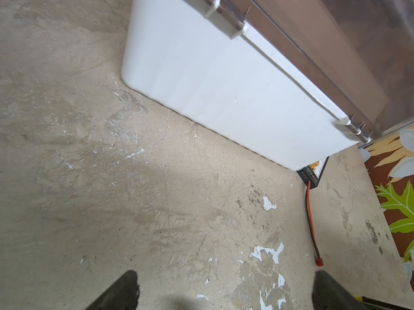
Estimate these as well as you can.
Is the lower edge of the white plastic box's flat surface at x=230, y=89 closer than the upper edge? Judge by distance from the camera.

Nope

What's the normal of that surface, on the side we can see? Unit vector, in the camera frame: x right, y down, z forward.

[-0.11, 0.86, -0.49]

